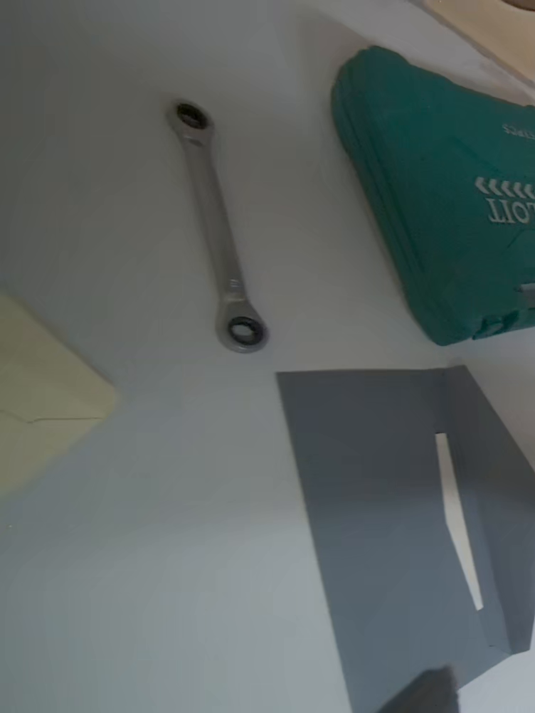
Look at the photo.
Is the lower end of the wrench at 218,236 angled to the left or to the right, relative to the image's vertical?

Right.

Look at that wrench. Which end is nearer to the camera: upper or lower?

Lower.

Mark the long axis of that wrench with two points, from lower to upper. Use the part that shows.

245,352 and 186,101

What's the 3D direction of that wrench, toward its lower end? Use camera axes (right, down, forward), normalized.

[0.15, 0.94, -0.29]

